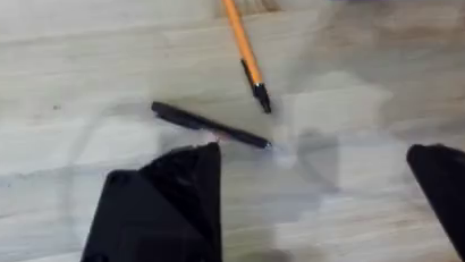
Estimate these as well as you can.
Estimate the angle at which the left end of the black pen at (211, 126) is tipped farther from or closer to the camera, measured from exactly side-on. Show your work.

Ends: left (150, 108); right (272, 144)
Axis, right to left (right, down, forward): [-0.95, -0.29, -0.12]
Result: 4 degrees closer to the camera

